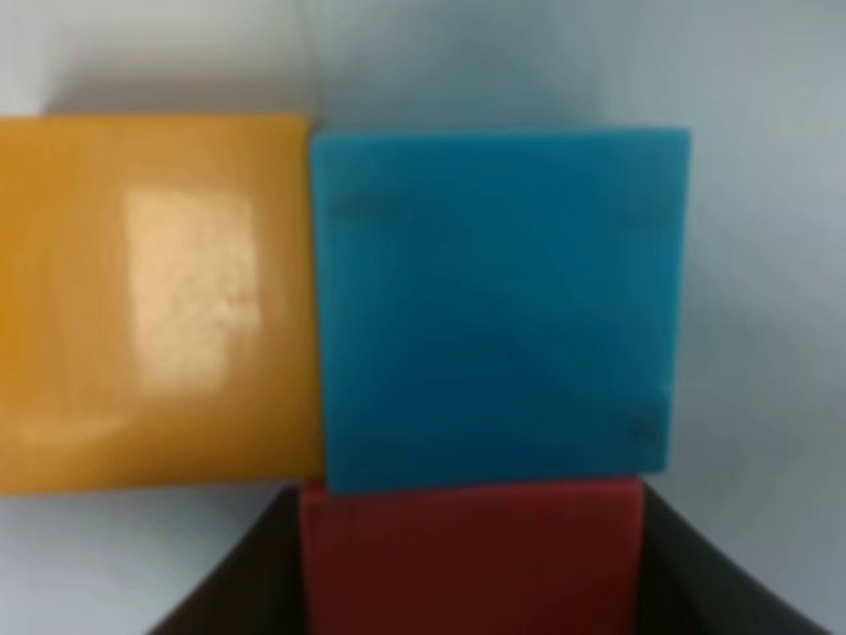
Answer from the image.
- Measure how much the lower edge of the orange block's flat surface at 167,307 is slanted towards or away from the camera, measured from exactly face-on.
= 11 degrees away from the camera
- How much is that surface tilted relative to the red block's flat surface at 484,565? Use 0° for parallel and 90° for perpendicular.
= 4 degrees
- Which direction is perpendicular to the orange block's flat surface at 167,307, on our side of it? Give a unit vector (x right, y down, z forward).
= (0.05, 0.20, -0.98)
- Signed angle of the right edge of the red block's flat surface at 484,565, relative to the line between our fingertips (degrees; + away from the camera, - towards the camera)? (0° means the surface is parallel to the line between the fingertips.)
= 3
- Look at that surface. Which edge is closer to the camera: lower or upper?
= the upper edge
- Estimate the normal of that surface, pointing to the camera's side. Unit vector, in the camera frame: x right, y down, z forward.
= (0.07, 0.27, -0.96)
